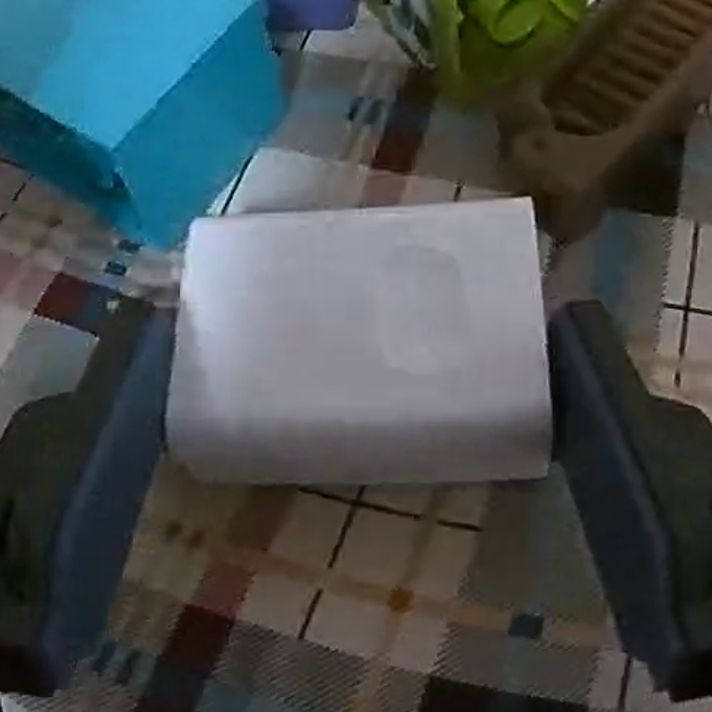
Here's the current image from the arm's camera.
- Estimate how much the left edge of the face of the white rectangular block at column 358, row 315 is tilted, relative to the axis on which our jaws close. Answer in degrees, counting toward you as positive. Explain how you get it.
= Normal (right, down, forward): (-0.13, -0.46, -0.88)
Line between the fingertips: (1.00, 0.00, 0.01)
Result: -8
